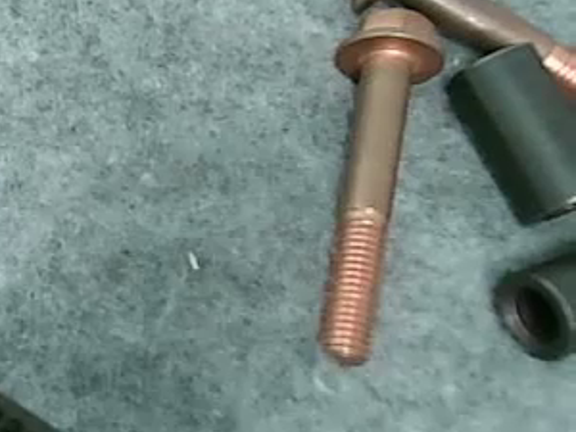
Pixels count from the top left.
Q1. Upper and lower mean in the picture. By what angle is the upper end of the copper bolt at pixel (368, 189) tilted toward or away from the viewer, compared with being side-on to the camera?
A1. away from the viewer by 25°

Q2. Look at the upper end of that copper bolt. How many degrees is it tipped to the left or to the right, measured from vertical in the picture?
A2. to the right by 9°

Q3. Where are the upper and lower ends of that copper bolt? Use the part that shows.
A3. (395, 8) and (341, 363)

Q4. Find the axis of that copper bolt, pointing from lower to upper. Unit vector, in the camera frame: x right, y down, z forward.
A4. [0.15, -0.92, 0.37]

